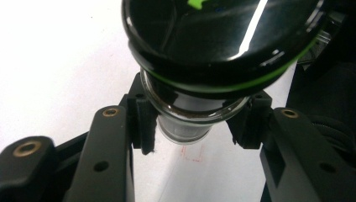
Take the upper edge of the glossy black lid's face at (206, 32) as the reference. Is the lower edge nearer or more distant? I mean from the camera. Nearer.
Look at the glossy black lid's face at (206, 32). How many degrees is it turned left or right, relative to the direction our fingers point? Left by 8 degrees.
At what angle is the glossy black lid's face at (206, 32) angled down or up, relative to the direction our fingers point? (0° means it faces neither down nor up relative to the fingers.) Up by 29 degrees.
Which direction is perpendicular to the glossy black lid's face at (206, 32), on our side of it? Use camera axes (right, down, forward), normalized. x=-0.13, y=-0.20, z=-0.97
